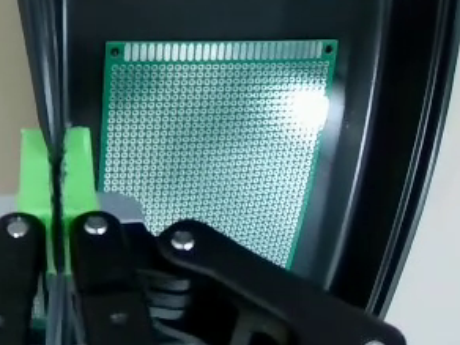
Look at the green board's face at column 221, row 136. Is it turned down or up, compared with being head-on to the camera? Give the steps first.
Normal (right, down, forward): [0.35, 0.48, -0.80]
Result: down
